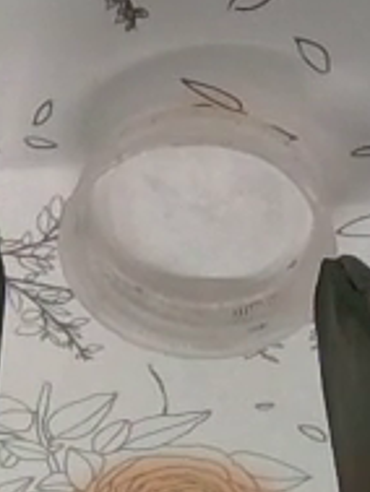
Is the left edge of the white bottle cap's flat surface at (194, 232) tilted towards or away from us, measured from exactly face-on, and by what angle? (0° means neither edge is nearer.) 5° away
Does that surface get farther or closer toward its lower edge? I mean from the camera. Farther
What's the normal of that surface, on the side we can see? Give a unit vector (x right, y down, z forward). (-0.08, 0.61, -0.79)
